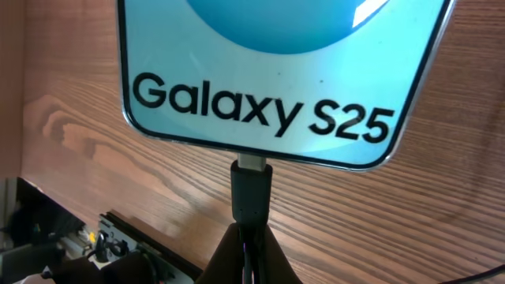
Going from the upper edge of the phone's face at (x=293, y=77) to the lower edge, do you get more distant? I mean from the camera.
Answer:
Yep
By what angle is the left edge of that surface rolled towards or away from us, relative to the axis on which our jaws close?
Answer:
6° away from us
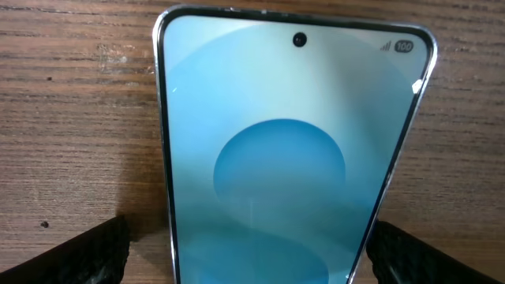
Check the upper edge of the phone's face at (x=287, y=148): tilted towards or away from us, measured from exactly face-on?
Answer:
Towards us
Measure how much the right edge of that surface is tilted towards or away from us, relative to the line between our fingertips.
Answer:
2° away from us
